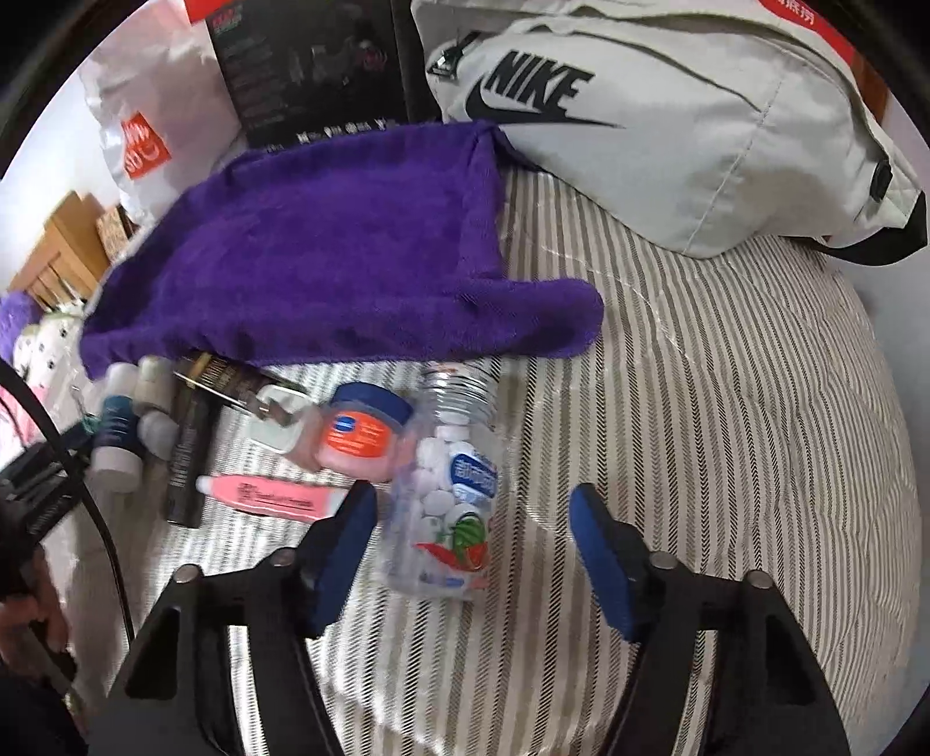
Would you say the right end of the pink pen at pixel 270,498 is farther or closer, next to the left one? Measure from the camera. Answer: closer
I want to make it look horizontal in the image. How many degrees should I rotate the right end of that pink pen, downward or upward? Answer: turn it up by 9°
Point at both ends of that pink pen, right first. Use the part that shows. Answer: 345,508 and 196,483
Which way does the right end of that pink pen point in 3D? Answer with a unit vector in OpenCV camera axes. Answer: [1.00, 0.00, -0.08]
